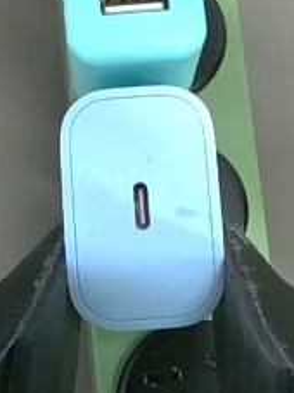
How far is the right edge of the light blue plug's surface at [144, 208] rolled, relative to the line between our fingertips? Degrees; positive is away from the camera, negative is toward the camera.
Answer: 6
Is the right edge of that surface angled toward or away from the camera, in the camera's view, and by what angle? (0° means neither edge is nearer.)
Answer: 5 degrees away from the camera
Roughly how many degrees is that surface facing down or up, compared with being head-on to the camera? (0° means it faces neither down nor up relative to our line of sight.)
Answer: 2 degrees up
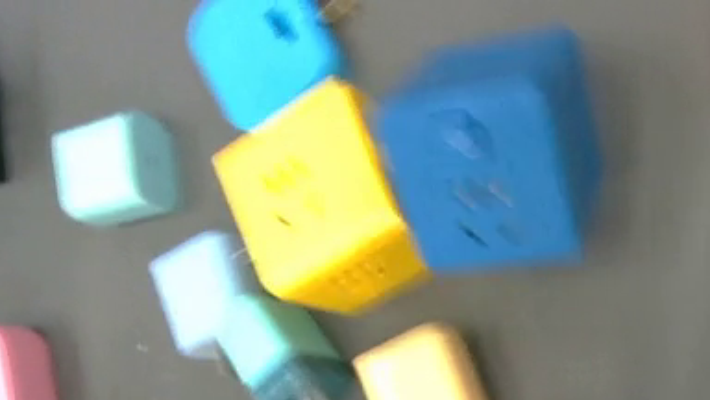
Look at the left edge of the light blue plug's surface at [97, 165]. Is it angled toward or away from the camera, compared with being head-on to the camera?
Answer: Away from the camera
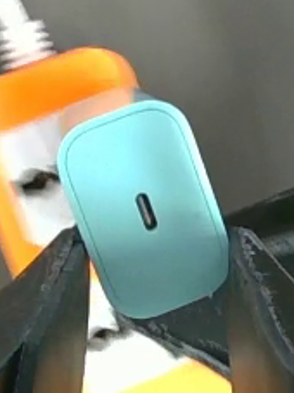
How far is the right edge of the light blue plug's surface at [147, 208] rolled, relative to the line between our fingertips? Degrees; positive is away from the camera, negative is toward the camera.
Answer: 3
